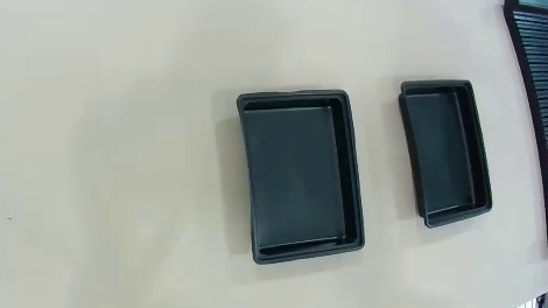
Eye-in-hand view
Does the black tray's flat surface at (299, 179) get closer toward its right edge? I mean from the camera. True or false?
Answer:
False.
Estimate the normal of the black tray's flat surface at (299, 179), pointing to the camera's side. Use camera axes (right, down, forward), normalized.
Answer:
(0.30, -0.10, -0.95)
